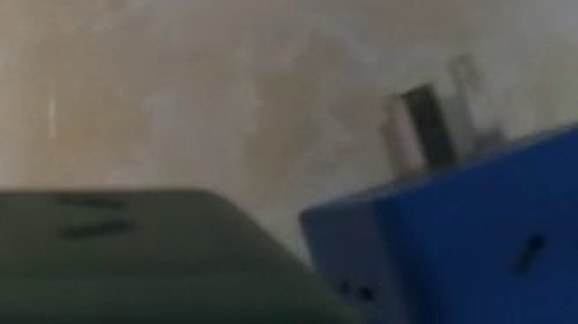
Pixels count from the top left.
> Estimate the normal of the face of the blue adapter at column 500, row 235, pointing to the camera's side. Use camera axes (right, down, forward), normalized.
x=0.19, y=-0.13, z=-0.97
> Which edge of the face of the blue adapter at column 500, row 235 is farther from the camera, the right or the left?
the right edge
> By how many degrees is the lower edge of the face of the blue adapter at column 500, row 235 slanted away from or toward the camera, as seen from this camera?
4 degrees toward the camera
